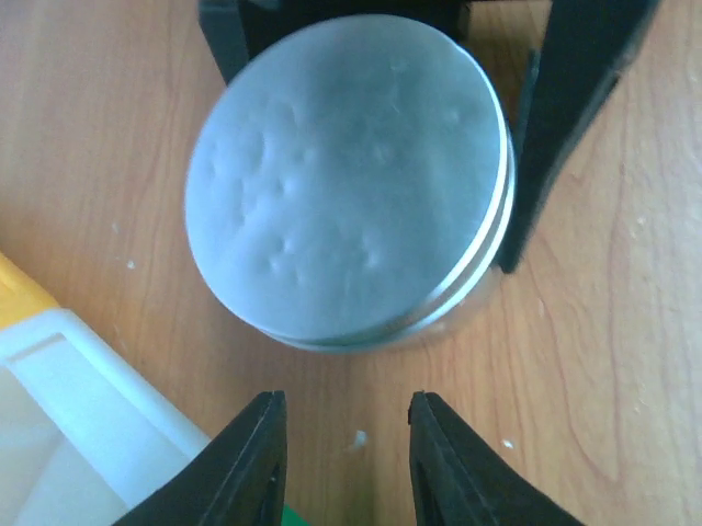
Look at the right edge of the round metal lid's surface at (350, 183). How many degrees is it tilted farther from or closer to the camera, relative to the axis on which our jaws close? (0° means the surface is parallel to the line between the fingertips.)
20 degrees closer.

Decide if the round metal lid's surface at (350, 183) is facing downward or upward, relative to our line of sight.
Up.

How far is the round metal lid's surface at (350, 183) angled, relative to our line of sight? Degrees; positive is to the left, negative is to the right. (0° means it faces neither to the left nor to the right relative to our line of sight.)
22

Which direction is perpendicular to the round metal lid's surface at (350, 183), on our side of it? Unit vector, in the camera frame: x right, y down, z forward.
(-0.34, -0.24, -0.91)

